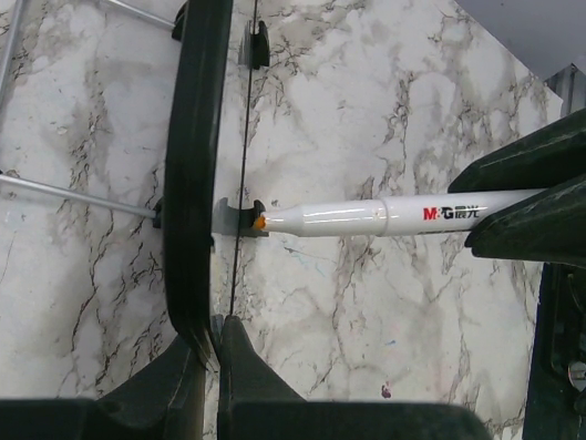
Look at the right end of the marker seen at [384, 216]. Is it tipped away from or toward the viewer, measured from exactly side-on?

away from the viewer

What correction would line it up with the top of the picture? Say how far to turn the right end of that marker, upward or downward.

turn it 4 degrees downward

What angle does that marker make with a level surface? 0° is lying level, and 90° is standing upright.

18 degrees

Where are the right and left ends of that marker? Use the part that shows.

[542, 204] and [254, 226]

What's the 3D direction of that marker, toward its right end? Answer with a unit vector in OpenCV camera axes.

(0.96, -0.07, 0.27)

